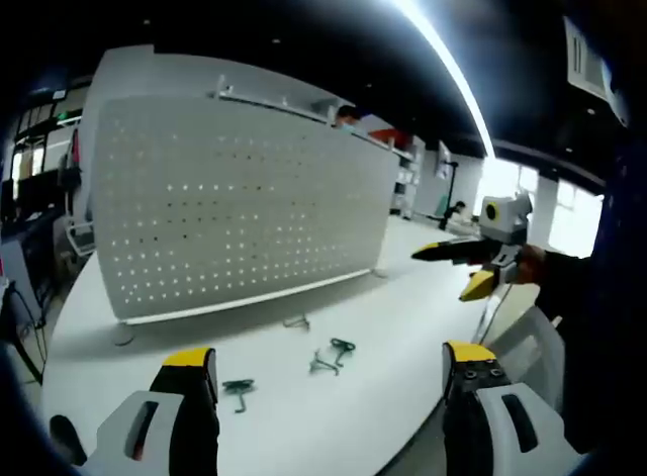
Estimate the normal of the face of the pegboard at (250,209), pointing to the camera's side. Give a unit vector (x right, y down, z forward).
x=0.64, y=0.31, z=-0.71
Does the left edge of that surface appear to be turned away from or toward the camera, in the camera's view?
Toward the camera.
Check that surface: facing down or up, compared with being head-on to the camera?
Down.
